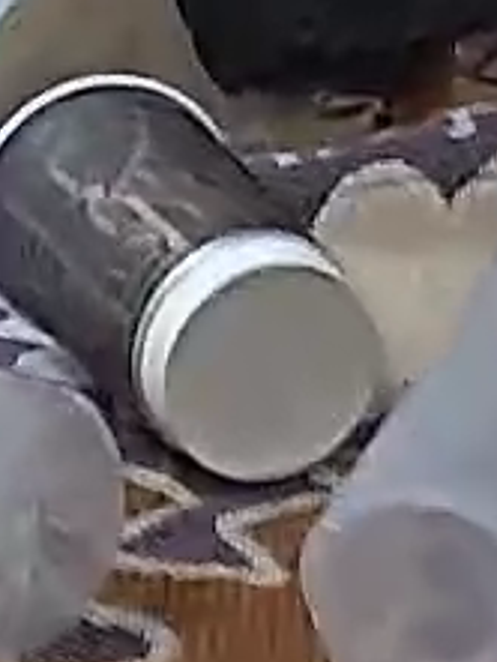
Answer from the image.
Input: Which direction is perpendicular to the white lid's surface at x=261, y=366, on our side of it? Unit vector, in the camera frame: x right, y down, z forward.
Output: x=0.37, y=0.34, z=-0.87
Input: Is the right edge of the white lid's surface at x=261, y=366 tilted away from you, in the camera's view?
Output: yes
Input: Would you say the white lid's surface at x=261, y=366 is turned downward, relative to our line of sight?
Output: yes
